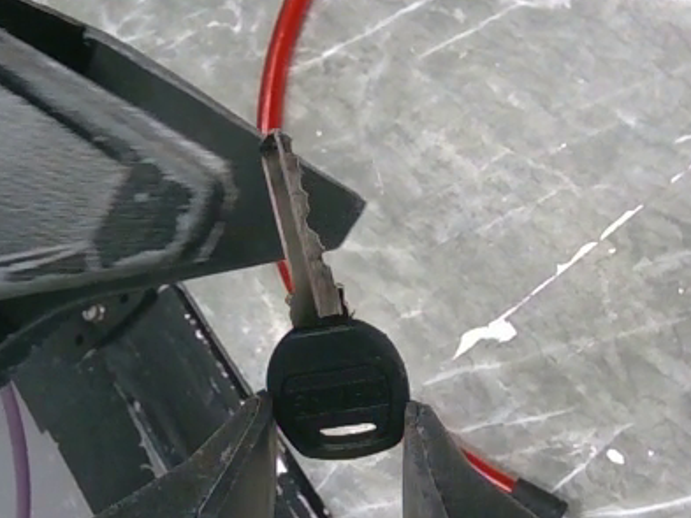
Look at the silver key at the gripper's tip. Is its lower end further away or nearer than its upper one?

nearer

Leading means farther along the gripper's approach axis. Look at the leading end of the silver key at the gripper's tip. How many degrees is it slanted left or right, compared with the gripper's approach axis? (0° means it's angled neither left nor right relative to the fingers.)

19 degrees left

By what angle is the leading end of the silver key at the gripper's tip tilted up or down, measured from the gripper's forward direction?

35 degrees up

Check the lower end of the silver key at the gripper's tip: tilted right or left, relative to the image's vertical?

right

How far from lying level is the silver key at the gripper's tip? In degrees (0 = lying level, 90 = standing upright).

9 degrees

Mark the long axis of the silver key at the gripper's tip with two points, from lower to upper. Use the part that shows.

323,322 and 269,131

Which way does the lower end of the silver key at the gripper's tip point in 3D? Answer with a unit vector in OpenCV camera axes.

(0.27, 0.95, -0.17)

